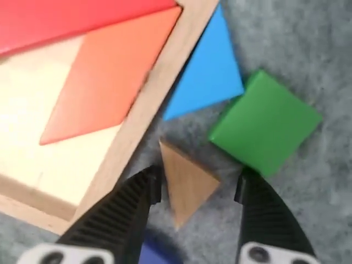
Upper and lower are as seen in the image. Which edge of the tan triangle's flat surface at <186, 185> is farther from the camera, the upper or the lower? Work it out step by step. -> Normal (right, down, forward): x=-0.03, y=0.27, z=-0.96
Result: The lower edge
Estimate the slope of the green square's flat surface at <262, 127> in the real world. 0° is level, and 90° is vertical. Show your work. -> Normal (right, down, forward): x=0.00, y=0.30, z=-0.96
Up: x=0.06, y=0.31, z=-0.95
Result: 3 degrees
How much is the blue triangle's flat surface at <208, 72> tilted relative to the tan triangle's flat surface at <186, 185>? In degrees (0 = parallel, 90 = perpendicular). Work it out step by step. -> Normal (right, down, forward): x=0.02, y=0.29, z=-0.96
Other normal: x=-0.03, y=0.27, z=-0.96
Result: 3 degrees
